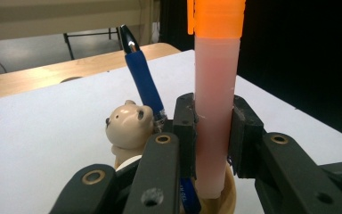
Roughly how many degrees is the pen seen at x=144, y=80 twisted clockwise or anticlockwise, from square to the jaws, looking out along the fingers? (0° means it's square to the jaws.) 21 degrees anticlockwise
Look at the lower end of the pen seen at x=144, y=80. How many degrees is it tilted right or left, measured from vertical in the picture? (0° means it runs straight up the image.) 23 degrees right
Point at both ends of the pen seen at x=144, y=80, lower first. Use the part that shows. x=165, y=129 and x=121, y=25
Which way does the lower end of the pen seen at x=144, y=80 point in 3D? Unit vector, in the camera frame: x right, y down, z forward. (0.37, 0.92, 0.16)
